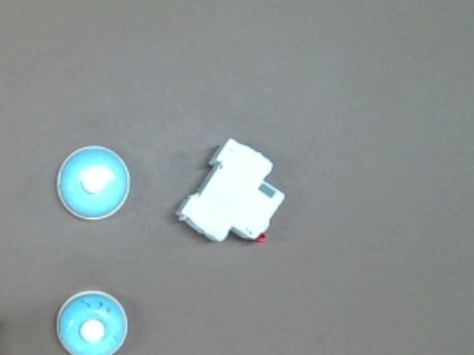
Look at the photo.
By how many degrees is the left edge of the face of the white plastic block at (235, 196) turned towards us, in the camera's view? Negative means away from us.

13

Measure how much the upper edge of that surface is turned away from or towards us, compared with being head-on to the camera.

away by 2 degrees

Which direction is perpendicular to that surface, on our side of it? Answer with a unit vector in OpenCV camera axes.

(0.23, -0.06, -0.97)

